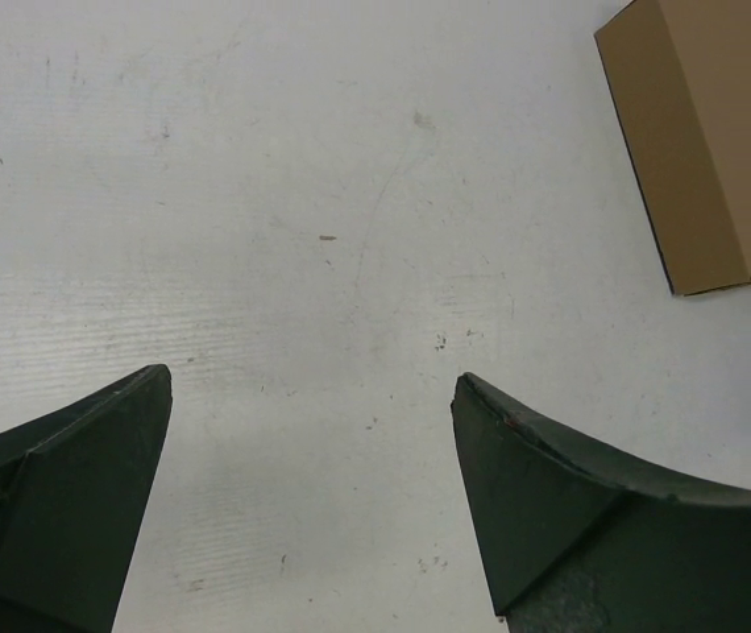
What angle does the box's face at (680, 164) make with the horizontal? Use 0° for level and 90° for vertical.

90°

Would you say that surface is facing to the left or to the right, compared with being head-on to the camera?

To the left

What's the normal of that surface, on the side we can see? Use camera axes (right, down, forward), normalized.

(-0.88, 0.19, -0.44)

